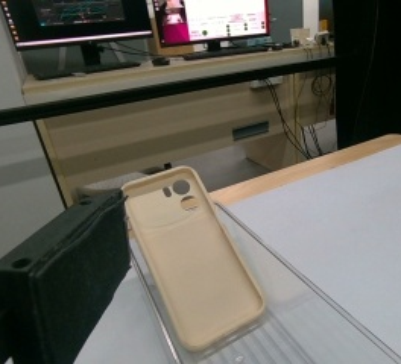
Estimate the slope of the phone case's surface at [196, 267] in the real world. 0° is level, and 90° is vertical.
34 deg
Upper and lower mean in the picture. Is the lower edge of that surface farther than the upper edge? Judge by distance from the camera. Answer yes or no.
no
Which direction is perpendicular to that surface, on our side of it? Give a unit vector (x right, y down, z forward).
x=0.03, y=-0.55, z=-0.83
